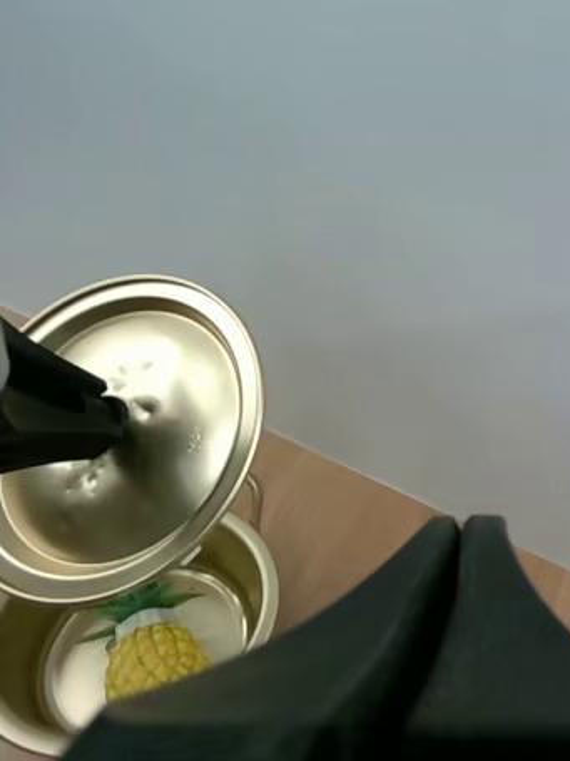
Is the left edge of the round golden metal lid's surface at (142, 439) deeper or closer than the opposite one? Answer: Deeper
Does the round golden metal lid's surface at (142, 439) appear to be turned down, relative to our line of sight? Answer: No
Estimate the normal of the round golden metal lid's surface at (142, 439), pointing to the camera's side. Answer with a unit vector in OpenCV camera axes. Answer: (-0.33, -0.26, -0.91)
